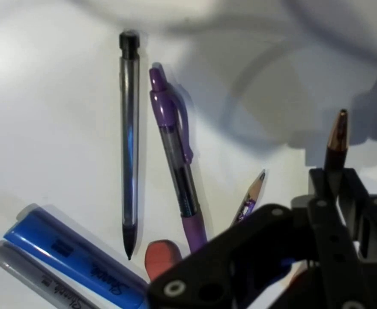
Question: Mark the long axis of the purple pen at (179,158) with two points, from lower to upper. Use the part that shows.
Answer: (198,250) and (158,62)

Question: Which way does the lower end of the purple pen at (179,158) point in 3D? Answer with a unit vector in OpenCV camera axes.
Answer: (0.17, 0.91, 0.39)

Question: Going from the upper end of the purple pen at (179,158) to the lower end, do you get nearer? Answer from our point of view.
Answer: no

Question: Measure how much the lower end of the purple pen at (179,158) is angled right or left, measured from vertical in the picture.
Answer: right by 12 deg

